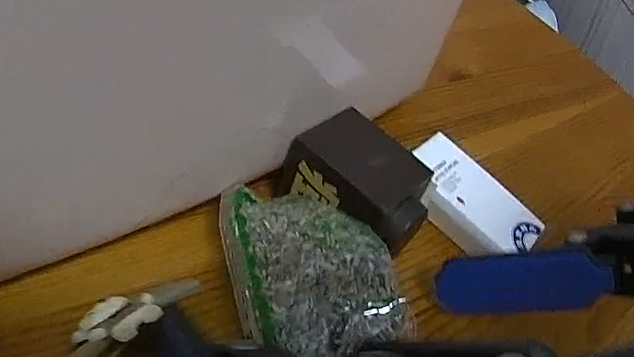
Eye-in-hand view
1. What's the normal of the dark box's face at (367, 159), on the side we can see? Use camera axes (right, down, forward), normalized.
(0.30, -0.70, -0.65)
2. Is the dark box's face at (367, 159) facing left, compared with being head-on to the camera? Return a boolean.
false
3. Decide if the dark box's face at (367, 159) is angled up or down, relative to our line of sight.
up
